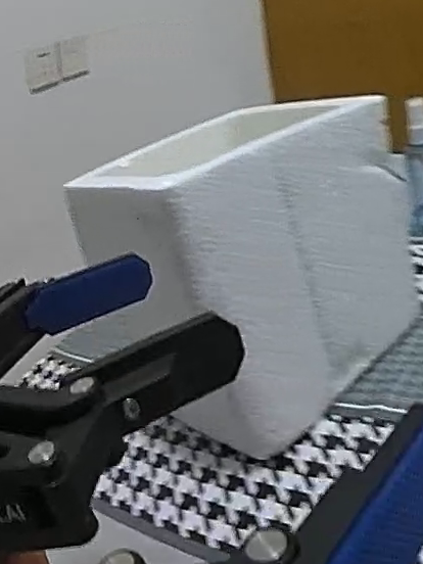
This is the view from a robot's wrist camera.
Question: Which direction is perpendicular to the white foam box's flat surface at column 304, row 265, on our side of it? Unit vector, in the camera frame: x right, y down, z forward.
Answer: x=0.55, y=0.10, z=-0.83

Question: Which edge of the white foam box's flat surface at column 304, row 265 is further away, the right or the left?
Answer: Right

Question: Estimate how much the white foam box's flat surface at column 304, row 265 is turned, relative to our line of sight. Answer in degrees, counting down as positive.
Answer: 7

